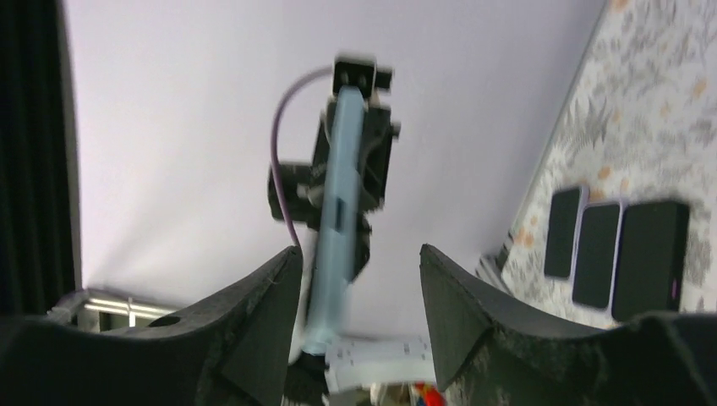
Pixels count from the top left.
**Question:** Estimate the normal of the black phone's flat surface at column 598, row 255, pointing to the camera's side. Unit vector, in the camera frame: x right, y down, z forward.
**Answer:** [-0.98, -0.19, -0.10]

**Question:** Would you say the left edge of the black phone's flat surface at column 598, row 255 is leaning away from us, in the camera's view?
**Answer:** yes

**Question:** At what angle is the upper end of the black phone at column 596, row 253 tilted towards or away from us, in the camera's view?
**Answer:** away by 4 degrees

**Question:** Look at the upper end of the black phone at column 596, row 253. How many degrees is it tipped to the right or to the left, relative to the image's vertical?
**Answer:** right by 7 degrees

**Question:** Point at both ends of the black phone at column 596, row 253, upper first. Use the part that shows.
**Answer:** column 603, row 199 and column 589, row 307

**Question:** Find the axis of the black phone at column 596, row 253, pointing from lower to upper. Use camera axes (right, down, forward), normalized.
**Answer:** [0.18, -0.98, 0.10]

